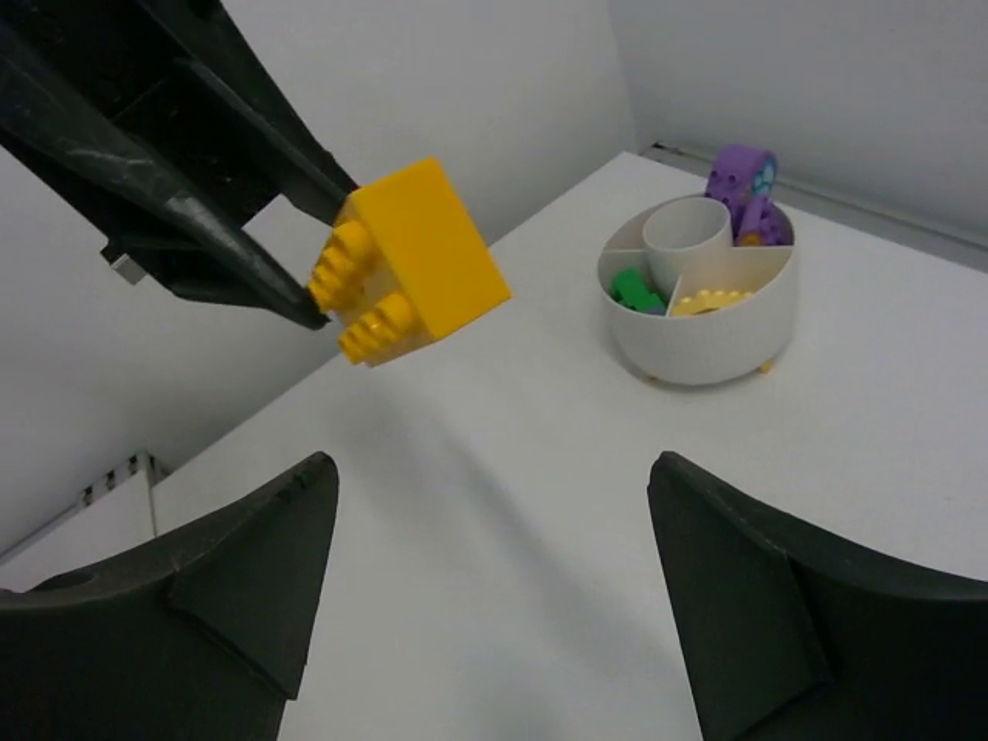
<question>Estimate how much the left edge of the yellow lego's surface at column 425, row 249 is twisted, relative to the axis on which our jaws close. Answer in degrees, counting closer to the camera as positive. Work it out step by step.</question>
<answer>Normal (right, down, forward): (0.28, -0.13, -0.95)
Line between the fingertips: (1.00, -0.01, -0.01)
Result: 17</answer>
